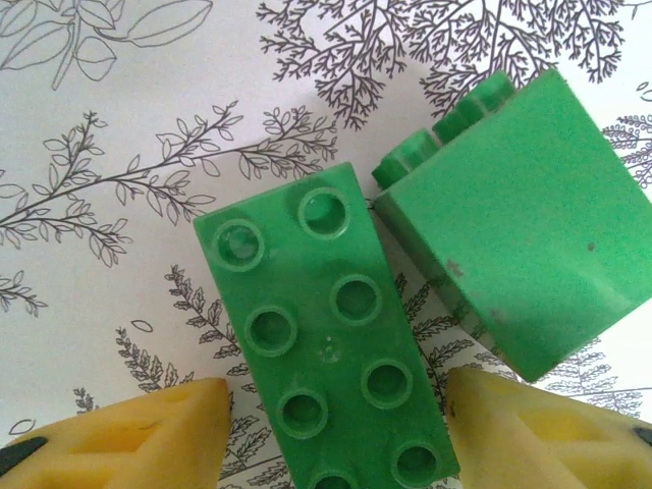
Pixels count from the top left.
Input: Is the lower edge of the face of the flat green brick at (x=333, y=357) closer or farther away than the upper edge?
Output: Farther away
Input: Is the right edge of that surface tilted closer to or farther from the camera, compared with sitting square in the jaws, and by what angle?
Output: 1 deg closer
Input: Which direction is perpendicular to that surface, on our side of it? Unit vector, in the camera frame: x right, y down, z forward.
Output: (-0.03, 0.08, -1.00)
